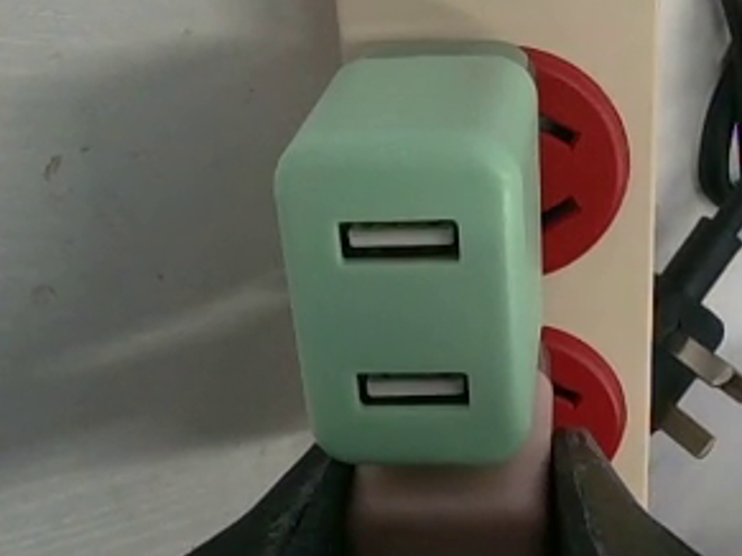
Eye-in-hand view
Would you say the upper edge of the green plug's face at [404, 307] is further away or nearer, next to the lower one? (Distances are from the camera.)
nearer
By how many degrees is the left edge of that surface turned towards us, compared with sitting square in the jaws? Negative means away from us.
-1
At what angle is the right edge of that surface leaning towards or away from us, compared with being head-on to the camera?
towards us by 6°
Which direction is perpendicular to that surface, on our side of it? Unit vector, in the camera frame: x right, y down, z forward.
x=-0.13, y=0.43, z=-0.89
